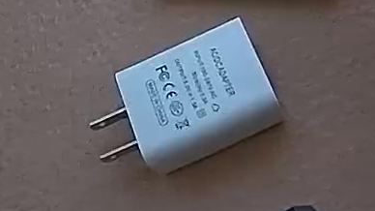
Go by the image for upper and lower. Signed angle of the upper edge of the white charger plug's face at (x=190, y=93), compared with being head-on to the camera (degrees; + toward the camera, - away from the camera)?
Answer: -18
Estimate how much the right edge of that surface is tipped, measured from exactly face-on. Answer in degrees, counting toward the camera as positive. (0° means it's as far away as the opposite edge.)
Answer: 15
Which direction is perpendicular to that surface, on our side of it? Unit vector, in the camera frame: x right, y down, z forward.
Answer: [-0.24, -0.29, -0.93]
